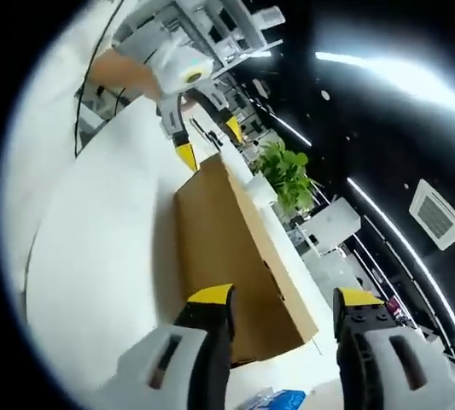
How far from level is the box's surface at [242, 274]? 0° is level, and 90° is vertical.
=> 90°
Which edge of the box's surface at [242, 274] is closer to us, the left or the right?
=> right
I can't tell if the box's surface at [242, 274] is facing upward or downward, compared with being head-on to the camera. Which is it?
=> up
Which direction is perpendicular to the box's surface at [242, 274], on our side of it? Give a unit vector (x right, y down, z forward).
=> [-0.62, -0.48, -0.63]
